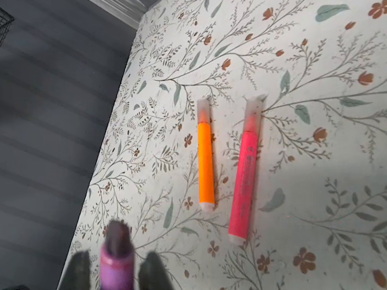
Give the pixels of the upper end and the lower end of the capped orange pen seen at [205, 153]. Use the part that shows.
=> [203, 99] and [208, 210]
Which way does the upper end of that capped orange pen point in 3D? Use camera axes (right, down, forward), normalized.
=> x=0.00, y=-0.86, z=0.52
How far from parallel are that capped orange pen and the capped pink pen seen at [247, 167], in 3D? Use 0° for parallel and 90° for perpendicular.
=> 18 degrees
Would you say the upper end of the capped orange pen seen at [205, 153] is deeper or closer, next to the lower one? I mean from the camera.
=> deeper
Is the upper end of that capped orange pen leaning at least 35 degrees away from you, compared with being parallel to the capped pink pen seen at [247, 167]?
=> nope
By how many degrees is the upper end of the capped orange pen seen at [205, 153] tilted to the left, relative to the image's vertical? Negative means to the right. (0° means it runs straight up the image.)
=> 3
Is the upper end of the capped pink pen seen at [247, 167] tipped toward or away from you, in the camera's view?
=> away from me
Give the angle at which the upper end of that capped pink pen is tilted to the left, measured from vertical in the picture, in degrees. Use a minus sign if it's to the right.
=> -7
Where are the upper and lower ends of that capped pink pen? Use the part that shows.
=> [255, 97] and [238, 242]
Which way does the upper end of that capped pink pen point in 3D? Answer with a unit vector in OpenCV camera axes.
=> x=0.20, y=-0.93, z=0.30
